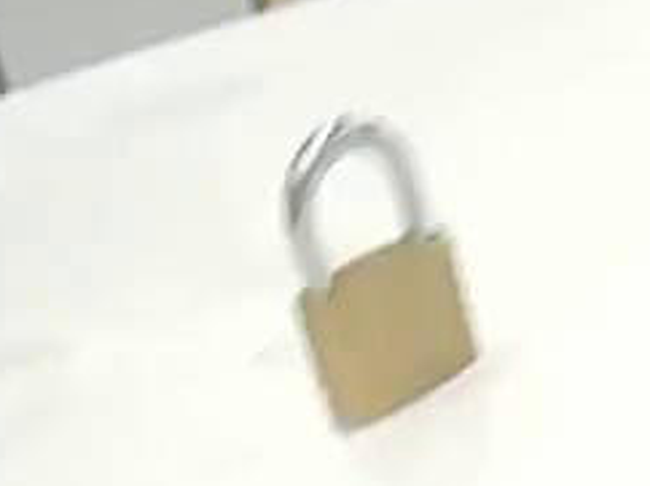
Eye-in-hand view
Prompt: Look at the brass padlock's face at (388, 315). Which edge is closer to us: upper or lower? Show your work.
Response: Normal (right, down, forward): x=0.43, y=0.09, z=-0.90
Result: Upper.

